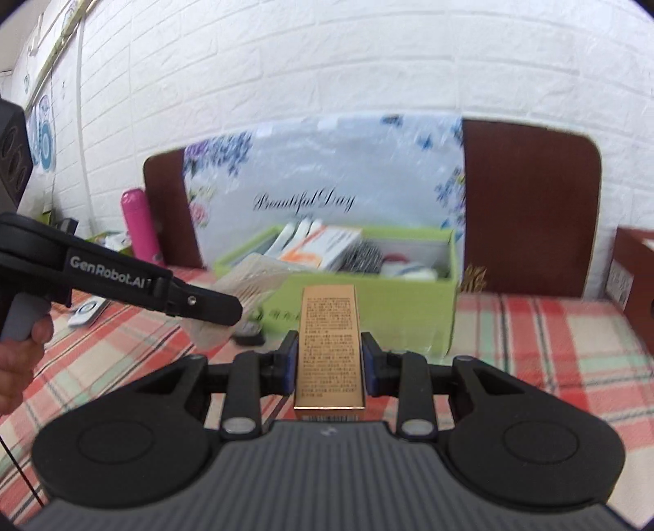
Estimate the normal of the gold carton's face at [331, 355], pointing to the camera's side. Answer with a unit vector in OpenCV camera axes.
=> (-0.04, -0.78, -0.62)
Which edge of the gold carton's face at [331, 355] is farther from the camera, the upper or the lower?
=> The upper edge
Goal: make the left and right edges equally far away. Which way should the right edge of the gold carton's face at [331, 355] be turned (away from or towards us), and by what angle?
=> Turn it away from us by 2 deg
